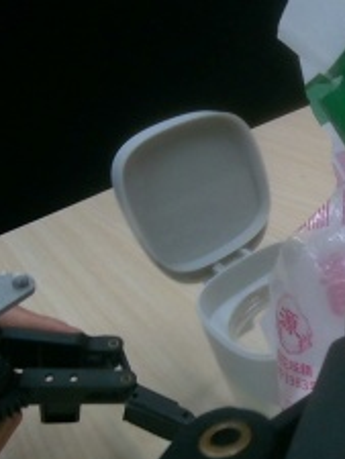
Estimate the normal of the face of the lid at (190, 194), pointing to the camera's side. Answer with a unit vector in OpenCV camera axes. x=0.48, y=0.35, z=-0.80
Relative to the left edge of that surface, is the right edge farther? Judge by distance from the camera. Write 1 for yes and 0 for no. 1
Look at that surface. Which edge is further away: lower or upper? lower
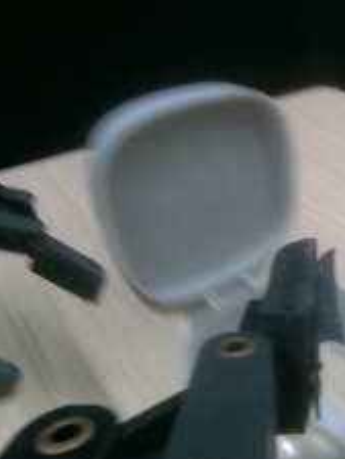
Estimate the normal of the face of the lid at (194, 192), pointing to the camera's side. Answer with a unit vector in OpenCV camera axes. x=0.49, y=0.47, z=-0.74
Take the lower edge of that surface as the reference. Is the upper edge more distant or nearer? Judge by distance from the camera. nearer
